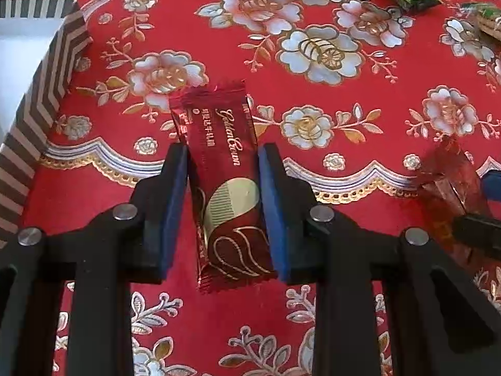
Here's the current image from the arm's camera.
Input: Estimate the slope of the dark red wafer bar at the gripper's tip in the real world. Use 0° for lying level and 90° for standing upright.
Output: 1°
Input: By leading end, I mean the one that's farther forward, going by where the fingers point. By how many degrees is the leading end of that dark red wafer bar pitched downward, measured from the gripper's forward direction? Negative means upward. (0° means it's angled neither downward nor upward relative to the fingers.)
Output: -37
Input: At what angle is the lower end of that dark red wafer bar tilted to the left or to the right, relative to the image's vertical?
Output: 7° right
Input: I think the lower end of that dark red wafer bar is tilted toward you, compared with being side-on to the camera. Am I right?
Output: yes
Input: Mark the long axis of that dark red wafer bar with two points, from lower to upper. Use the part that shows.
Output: (x=238, y=288) and (x=213, y=85)
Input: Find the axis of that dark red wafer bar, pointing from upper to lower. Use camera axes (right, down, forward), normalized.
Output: [0.15, 0.95, -0.27]
